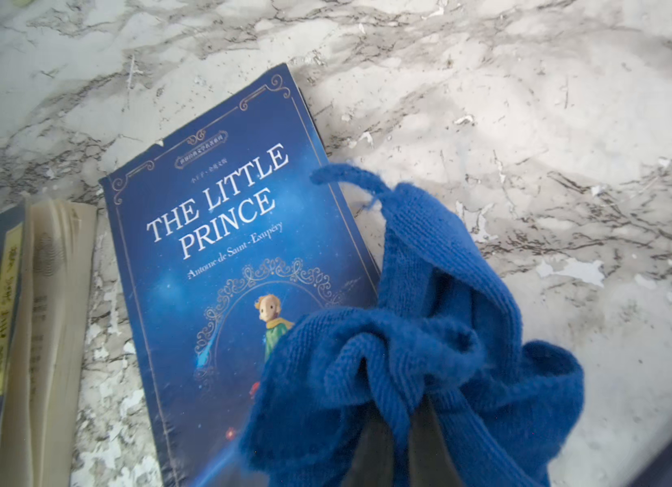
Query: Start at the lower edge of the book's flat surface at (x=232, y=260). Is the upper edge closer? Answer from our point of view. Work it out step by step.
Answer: Normal (right, down, forward): (-0.34, -0.18, -0.92)
Result: no
